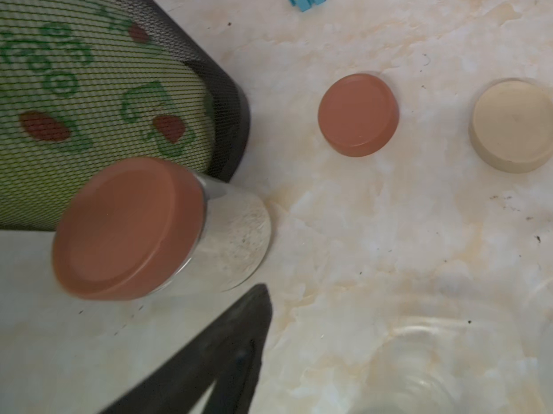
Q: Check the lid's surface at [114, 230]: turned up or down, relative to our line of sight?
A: Up.
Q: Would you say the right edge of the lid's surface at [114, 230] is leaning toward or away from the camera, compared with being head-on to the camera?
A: Toward.
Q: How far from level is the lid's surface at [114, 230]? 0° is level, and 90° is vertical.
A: 3°.
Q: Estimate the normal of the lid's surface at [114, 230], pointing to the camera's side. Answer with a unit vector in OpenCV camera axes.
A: (-0.47, -0.22, -0.86)
